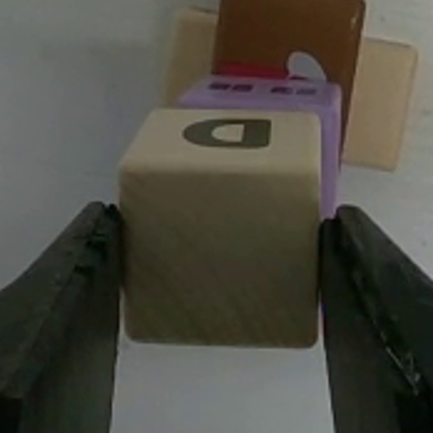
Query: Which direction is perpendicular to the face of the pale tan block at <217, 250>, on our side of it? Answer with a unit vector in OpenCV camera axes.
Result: (-0.11, 0.36, -0.93)
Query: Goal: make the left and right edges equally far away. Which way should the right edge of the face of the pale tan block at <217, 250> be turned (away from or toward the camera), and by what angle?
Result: Turn it away from the camera by 7 degrees
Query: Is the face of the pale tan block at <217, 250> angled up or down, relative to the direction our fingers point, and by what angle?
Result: Up by 35 degrees
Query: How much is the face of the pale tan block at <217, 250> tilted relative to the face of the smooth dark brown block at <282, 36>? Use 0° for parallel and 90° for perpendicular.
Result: 8 degrees
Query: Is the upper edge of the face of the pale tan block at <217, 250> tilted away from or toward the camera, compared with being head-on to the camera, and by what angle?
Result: Toward by 23 degrees
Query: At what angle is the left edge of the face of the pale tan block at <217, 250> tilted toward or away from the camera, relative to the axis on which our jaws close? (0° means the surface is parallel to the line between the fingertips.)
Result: Away by 6 degrees
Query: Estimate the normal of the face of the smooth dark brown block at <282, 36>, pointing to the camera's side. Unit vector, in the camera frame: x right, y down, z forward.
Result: (-0.12, 0.22, -0.97)
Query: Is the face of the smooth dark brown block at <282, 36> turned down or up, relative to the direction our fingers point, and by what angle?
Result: Up by 44 degrees
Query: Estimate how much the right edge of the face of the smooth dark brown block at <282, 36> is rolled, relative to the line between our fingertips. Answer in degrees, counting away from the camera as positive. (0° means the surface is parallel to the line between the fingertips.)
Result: -6
